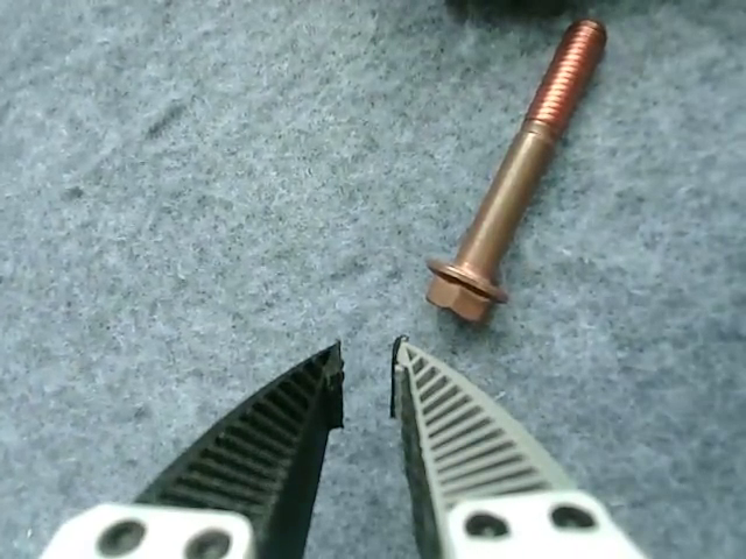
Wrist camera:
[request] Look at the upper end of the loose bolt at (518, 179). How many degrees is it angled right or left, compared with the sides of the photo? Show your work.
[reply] Ends: upper (593, 20); lower (453, 313)
Result: 26° right
